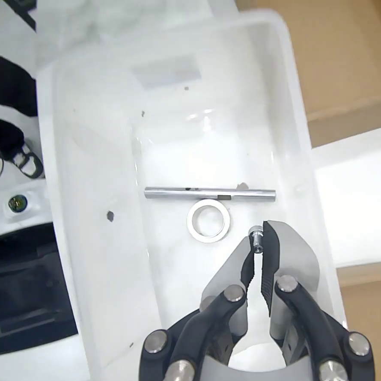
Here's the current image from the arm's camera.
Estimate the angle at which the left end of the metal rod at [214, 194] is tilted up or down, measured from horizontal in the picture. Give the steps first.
Ends: left [144, 192]; right [275, 196]
Result: up by 2°

